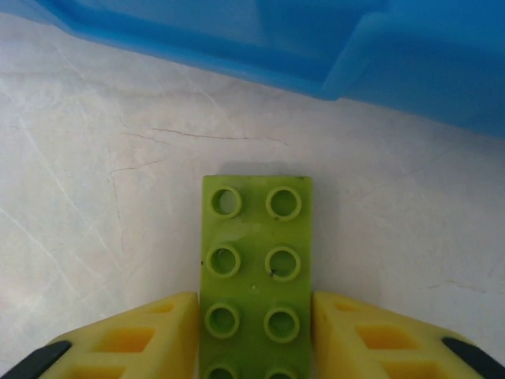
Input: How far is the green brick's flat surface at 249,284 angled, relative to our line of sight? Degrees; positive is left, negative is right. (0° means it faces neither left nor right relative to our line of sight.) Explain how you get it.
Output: Normal (right, down, forward): [-0.09, -0.05, -0.99]
Result: 6
